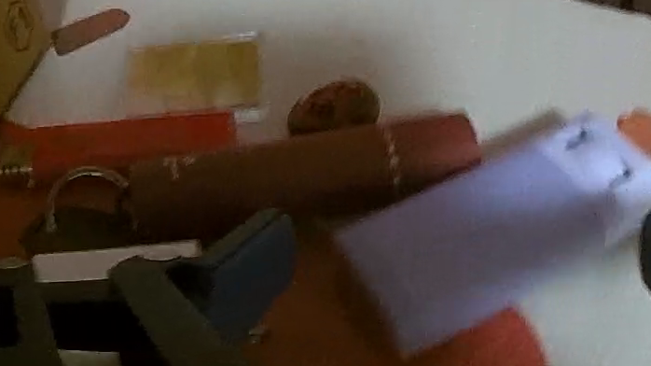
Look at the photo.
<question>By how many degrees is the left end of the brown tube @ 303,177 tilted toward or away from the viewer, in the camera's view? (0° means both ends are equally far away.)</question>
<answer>toward by 4°</answer>
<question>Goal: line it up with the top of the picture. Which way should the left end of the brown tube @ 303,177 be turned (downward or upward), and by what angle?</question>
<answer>turn it up by 11°</answer>
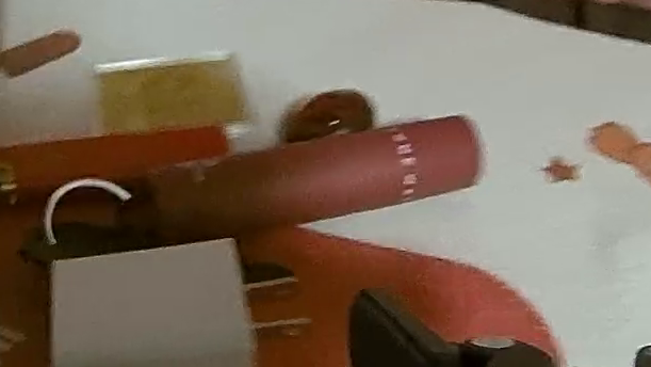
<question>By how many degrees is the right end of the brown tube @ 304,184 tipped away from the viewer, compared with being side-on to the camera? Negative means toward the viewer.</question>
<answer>18</answer>
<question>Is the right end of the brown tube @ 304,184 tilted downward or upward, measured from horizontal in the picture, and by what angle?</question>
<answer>up by 11°</answer>
